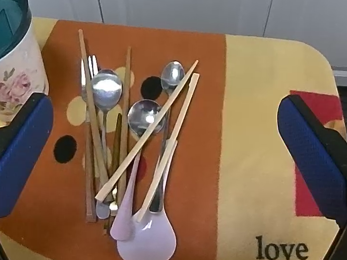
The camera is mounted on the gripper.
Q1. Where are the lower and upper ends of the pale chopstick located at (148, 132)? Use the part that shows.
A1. (97, 200) and (197, 60)

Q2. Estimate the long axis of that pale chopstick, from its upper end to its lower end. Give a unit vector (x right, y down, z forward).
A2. [-0.48, 0.76, -0.43]

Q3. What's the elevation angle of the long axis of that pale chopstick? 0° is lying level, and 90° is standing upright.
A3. 1 degree

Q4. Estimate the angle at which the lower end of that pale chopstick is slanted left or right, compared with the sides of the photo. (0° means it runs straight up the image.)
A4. left by 36 degrees

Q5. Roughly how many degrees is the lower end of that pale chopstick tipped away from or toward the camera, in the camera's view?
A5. toward by 25 degrees

